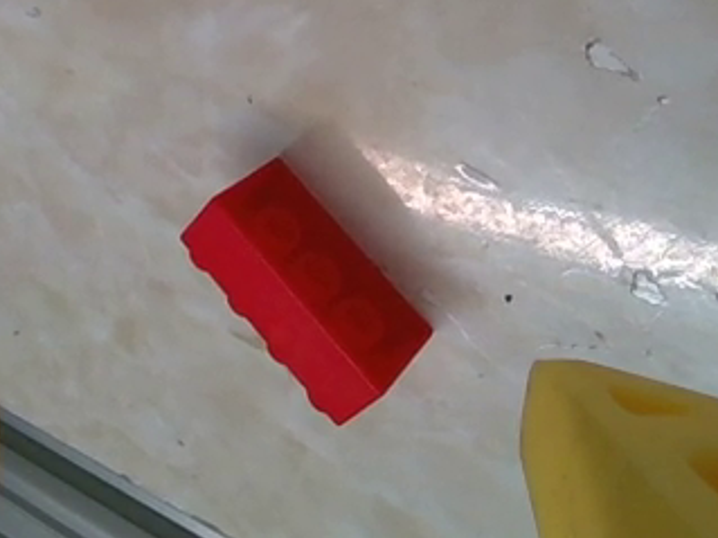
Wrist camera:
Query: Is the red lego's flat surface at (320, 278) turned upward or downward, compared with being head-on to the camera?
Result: Up
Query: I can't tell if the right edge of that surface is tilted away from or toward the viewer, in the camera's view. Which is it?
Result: Away
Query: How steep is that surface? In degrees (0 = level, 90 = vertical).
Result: 89°
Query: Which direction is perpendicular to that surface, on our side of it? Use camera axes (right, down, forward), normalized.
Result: (0.57, -0.51, -0.65)
